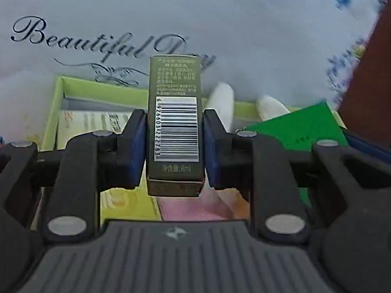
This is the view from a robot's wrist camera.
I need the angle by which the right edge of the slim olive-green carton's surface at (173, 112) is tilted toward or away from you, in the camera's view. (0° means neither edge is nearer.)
3 deg toward

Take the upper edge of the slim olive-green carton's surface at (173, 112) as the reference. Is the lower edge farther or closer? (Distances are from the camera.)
closer

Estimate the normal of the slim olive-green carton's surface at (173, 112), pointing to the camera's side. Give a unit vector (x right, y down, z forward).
[0.01, -0.43, -0.90]

